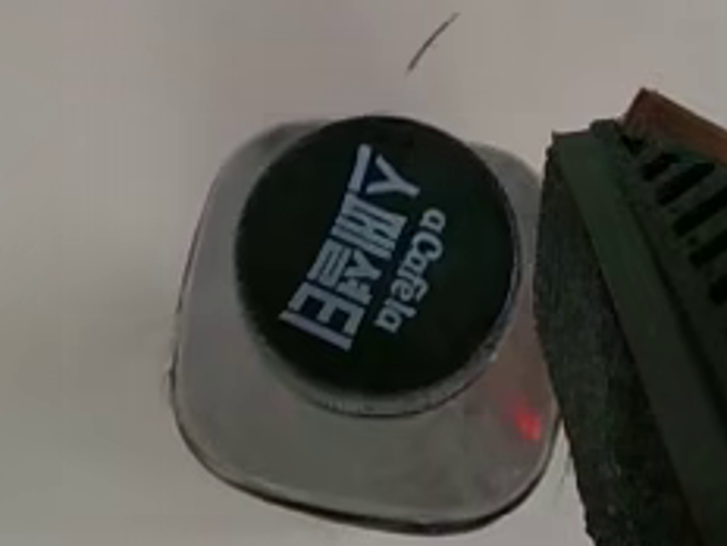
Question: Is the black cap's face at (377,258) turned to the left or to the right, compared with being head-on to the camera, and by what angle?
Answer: right by 2 degrees

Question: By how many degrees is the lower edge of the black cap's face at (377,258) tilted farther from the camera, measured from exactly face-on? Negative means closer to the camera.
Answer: -11

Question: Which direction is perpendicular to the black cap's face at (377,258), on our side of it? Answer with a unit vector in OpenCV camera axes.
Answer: x=0.02, y=-0.17, z=-0.98

